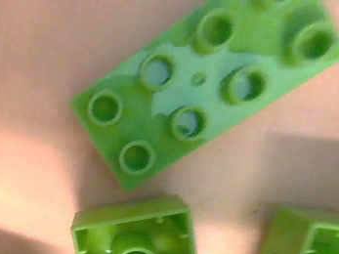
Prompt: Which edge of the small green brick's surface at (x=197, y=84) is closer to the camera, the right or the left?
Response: Left.

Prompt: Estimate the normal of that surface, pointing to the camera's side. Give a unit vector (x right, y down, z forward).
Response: x=0.17, y=-0.02, z=-0.99

